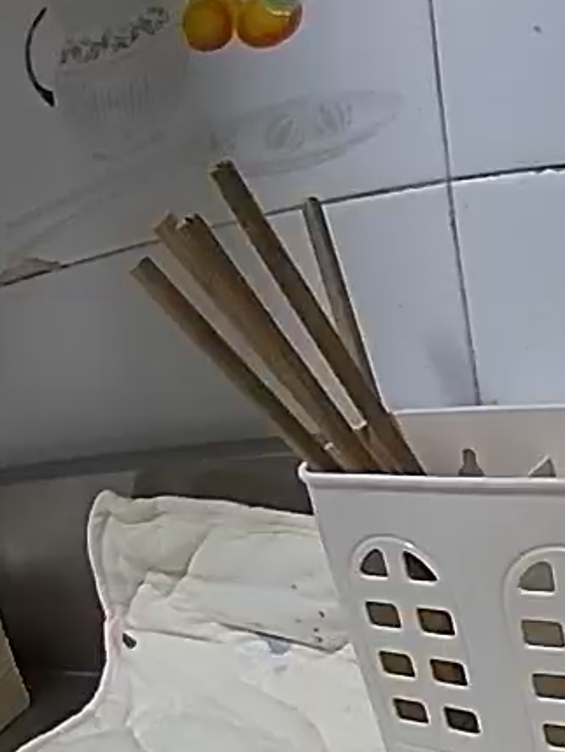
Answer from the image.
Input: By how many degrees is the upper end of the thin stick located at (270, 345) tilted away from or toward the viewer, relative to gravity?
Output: 9° toward
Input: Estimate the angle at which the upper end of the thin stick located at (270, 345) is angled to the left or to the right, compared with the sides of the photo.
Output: 37° left
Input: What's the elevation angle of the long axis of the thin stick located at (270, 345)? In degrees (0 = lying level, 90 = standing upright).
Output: 65°
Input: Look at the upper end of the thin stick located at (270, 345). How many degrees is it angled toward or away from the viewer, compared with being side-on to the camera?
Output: 17° toward
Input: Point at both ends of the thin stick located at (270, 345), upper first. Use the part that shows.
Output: (173, 214) and (370, 476)
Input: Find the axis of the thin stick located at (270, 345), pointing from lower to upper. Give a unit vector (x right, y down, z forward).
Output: x=-0.59, y=-0.75, z=-0.31
